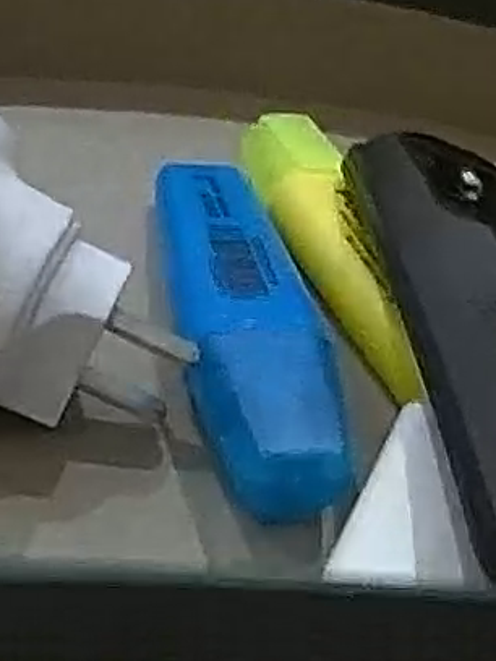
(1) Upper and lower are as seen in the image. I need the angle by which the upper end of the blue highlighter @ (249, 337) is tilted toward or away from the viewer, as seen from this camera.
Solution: Away by 53°
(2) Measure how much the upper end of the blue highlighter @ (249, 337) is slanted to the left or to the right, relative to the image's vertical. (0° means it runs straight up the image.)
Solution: Left by 17°
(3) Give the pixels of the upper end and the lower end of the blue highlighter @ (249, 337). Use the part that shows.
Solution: (191, 157) and (304, 519)
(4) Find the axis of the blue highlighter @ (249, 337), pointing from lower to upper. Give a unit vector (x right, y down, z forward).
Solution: x=-0.18, y=-0.60, z=0.78
